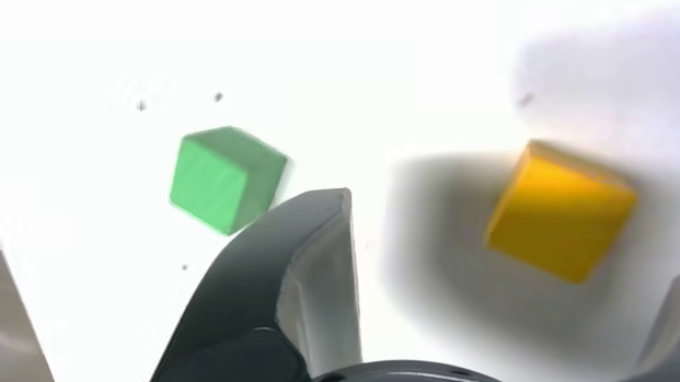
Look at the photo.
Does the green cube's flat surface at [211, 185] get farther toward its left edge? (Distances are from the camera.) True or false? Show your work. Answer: Normal (right, down, forward): (-0.35, 0.24, -0.90)
Result: True.
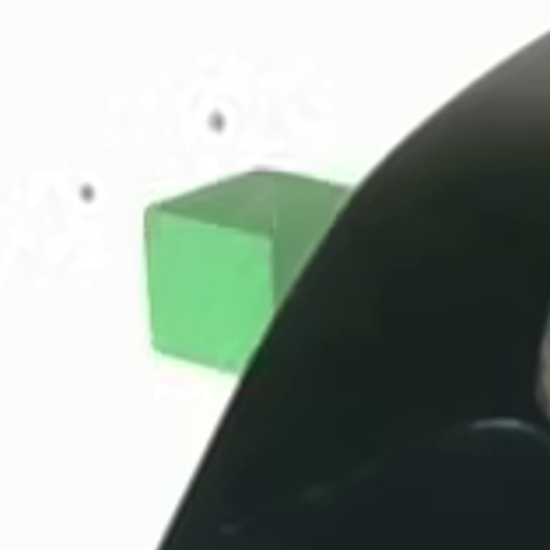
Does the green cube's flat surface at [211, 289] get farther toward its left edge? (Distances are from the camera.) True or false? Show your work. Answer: Normal (right, down, forward): (-0.64, 0.27, -0.72)
Result: True.
